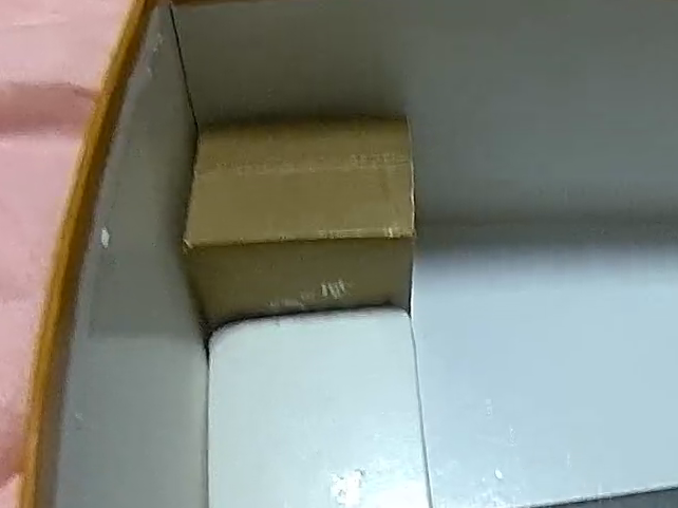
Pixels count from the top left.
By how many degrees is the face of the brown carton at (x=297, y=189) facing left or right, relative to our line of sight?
left by 5 degrees
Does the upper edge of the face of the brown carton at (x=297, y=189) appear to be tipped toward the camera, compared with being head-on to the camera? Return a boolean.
false
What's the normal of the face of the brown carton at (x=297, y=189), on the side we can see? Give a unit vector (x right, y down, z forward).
[-0.03, -0.56, -0.83]
